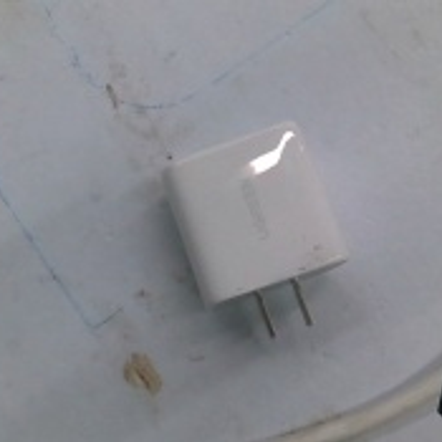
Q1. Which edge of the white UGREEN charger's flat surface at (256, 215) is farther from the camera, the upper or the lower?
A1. the upper edge

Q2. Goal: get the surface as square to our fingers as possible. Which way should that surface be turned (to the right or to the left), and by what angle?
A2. turn it 9 deg to the right

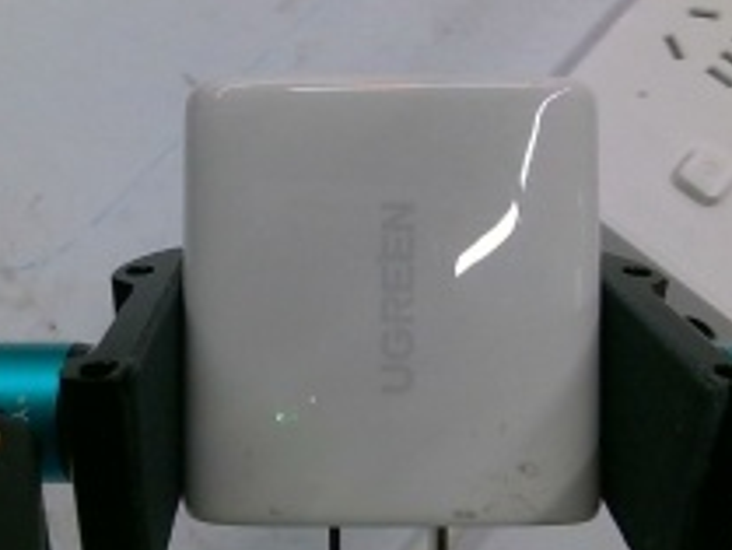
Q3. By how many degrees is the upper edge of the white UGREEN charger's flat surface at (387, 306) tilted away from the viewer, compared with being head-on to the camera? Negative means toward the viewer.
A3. 0

